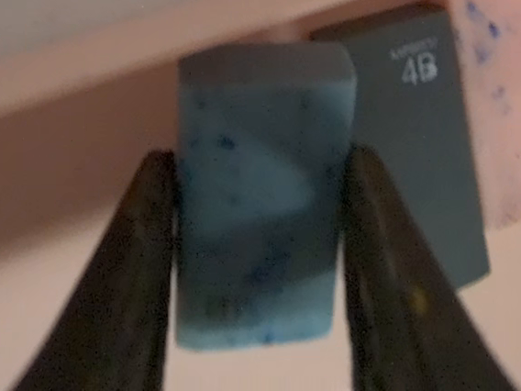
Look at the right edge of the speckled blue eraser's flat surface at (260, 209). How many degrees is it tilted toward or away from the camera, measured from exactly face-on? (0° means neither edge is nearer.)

Away by 6°

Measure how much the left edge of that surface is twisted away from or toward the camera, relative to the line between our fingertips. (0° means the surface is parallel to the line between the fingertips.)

Toward by 5°

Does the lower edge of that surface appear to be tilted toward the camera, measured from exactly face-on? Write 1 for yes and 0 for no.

0

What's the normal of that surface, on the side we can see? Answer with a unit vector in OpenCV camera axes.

x=0.08, y=0.62, z=-0.78

